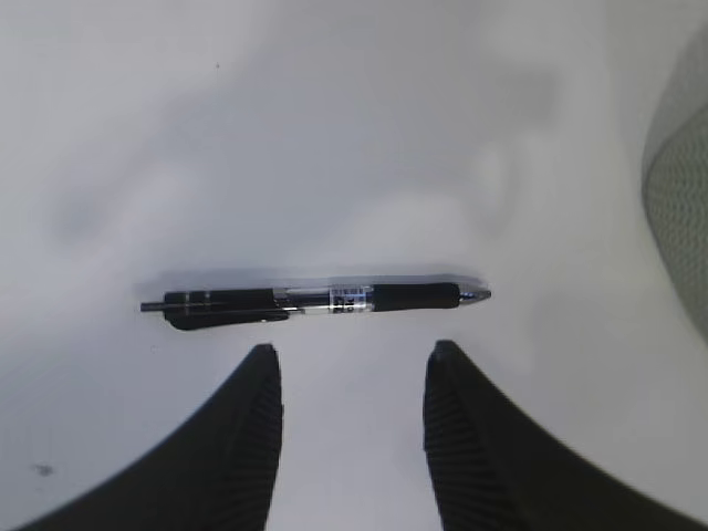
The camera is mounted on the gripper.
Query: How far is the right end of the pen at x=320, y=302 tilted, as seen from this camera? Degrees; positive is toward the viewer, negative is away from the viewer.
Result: -8
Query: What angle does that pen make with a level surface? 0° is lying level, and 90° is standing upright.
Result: 1 deg.
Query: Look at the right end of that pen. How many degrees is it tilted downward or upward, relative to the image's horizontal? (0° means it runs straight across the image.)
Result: 3 deg up.
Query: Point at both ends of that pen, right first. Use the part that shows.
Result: x=490, y=292 and x=141, y=312
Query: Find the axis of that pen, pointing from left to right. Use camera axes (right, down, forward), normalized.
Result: [0.98, -0.04, 0.19]
